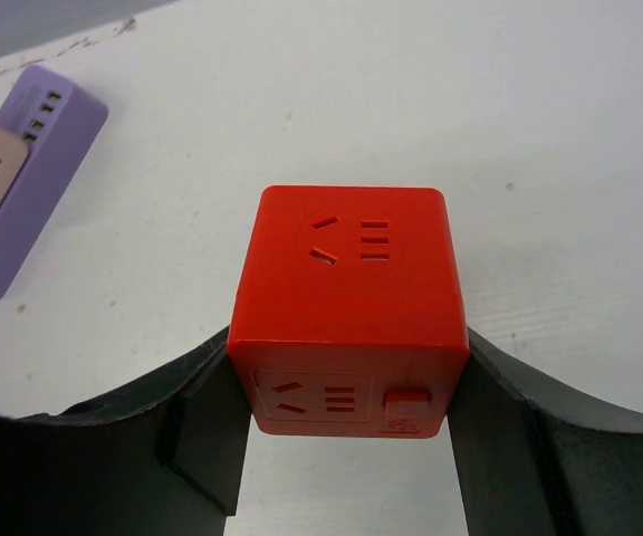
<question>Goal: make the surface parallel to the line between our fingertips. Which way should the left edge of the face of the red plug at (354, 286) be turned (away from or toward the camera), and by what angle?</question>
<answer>0 deg</answer>
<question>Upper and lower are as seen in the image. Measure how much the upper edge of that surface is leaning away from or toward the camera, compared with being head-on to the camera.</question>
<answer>37 deg away</answer>
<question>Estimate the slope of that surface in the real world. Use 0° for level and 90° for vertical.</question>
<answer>30 deg</answer>
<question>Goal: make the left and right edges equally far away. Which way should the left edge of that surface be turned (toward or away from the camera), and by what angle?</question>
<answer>0 deg</answer>
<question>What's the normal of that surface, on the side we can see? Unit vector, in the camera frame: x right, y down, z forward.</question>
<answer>[-0.06, -0.64, -0.77]</answer>
